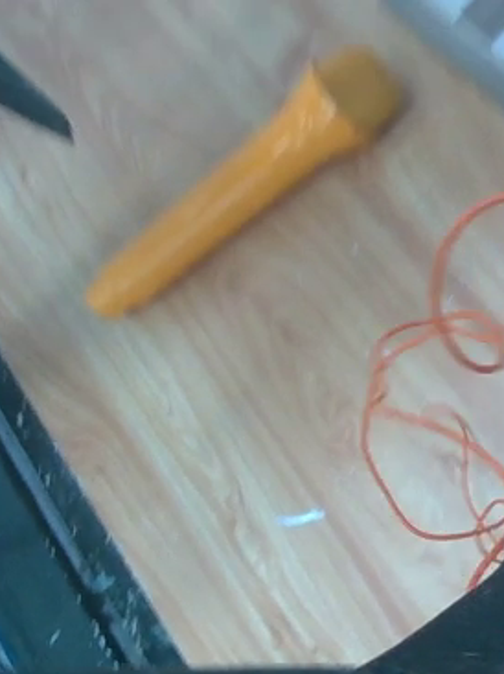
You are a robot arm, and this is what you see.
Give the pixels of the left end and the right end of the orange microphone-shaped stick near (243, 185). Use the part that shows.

(97, 312) and (383, 65)

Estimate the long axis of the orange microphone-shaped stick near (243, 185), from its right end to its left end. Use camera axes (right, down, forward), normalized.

x=-0.66, y=0.57, z=0.49

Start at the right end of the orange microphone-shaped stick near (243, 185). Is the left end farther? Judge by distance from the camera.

Yes

